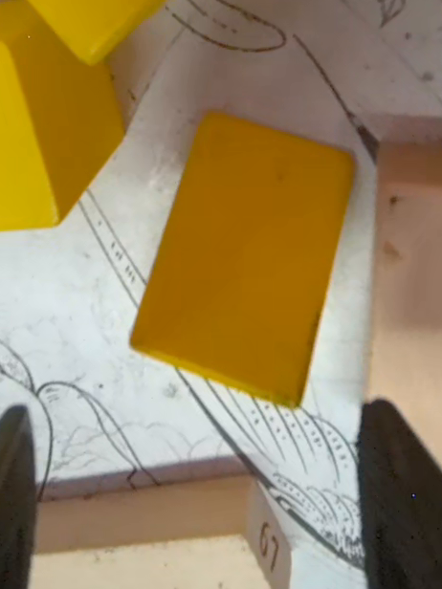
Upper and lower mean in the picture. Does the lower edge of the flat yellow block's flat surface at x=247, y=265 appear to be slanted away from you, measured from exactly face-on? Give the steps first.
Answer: Normal (right, down, forward): x=0.04, y=-0.11, z=-0.99
Result: no
